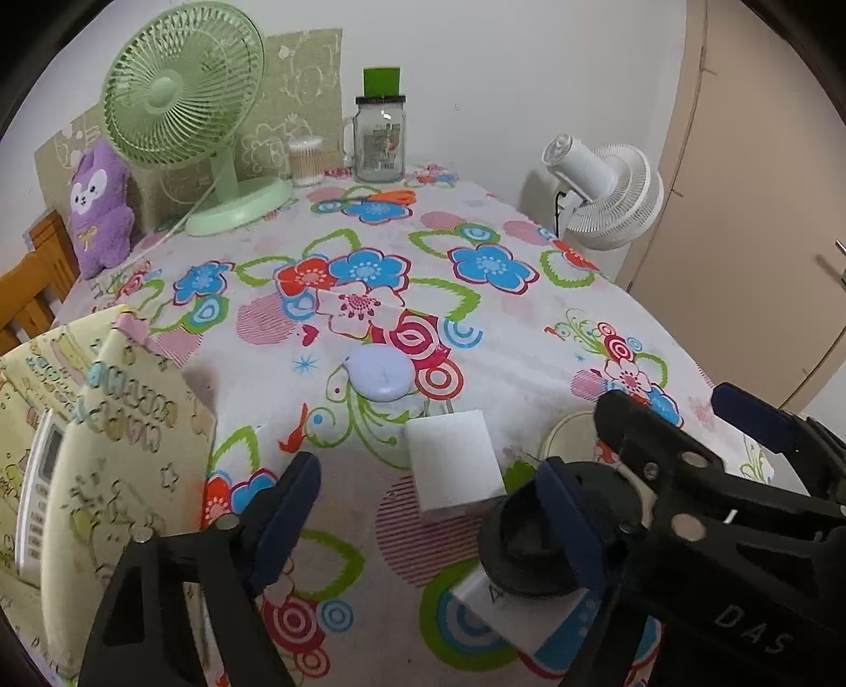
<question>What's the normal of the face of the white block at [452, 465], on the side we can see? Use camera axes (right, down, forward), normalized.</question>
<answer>(0.02, -0.67, -0.74)</answer>
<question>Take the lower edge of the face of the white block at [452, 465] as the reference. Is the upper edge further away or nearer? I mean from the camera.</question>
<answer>Further away.</answer>
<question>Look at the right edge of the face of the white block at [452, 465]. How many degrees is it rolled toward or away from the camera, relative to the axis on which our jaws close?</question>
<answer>1° away from the camera.</answer>
